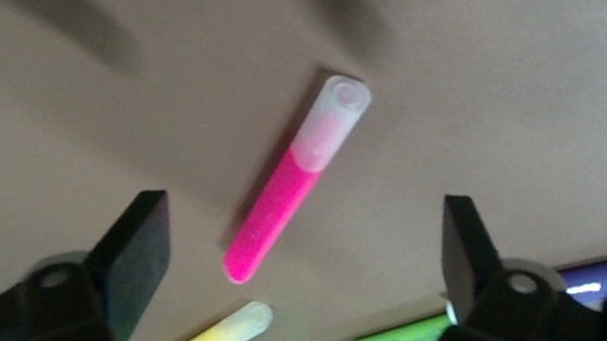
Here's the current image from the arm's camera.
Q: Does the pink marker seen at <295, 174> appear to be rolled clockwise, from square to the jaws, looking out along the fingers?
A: Yes.
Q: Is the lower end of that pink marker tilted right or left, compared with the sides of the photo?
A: Left.
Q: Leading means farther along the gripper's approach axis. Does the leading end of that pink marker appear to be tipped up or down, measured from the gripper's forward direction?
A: Down.
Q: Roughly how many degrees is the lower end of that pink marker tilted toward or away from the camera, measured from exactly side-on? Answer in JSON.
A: {"direction": "away", "degrees": 56}
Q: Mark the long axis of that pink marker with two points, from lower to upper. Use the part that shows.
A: <230, 279> and <355, 78>
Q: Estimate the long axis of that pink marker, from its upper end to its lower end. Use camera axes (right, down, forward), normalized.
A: (-0.33, 0.52, 0.79)
